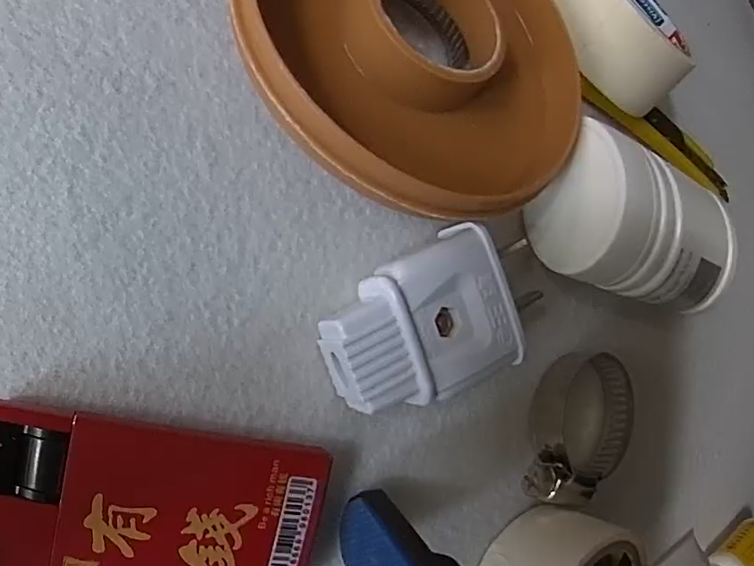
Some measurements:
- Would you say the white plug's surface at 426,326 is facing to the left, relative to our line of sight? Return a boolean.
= false
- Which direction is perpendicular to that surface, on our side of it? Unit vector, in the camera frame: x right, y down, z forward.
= [0.36, -0.06, -0.93]
